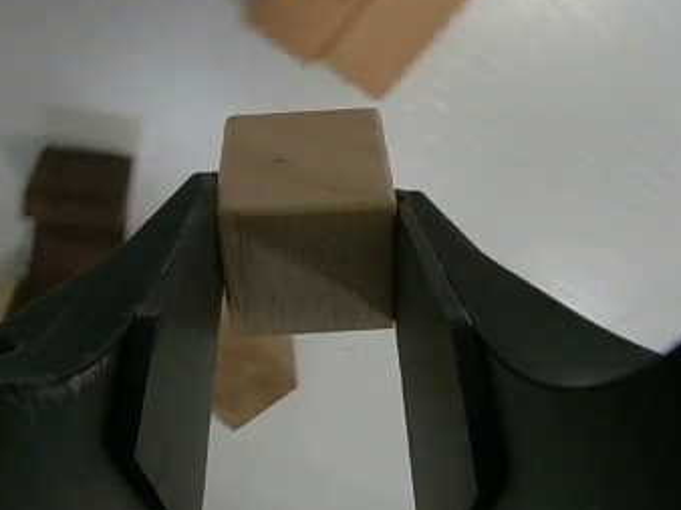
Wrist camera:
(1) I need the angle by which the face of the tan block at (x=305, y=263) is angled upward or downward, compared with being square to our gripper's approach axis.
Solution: Up by 19°
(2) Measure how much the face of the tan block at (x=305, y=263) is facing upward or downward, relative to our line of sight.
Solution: Down by 43°
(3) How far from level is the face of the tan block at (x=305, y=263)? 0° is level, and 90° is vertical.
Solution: 9°
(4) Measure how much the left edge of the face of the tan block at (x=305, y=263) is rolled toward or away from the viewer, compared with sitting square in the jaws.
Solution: Away by 1°
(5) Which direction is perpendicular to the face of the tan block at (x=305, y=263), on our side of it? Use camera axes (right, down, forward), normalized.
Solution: (0.02, 0.68, -0.74)
